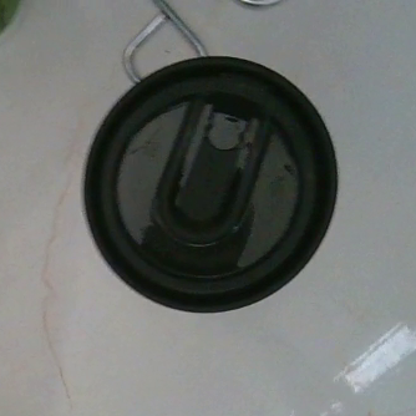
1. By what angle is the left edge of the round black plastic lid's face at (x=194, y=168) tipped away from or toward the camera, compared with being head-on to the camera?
0°
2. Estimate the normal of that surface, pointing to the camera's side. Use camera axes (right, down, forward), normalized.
x=0.03, y=0.11, z=-0.99
